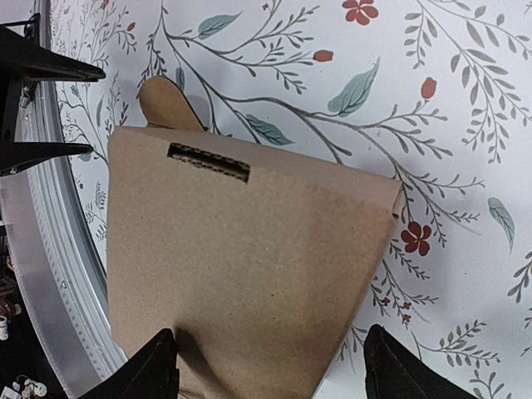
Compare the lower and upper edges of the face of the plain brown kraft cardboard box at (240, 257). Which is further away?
The lower edge.
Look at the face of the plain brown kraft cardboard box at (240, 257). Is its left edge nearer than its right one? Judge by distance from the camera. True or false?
False.
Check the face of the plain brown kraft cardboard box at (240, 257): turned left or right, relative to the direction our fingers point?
Left.
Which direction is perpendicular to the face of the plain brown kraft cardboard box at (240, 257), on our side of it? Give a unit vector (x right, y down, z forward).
x=-0.48, y=0.11, z=-0.87
